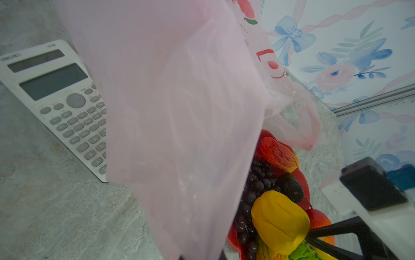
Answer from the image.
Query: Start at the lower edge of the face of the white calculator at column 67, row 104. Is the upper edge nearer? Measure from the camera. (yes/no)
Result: no
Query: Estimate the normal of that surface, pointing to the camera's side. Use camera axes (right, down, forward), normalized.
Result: x=0.52, y=-0.27, z=-0.81
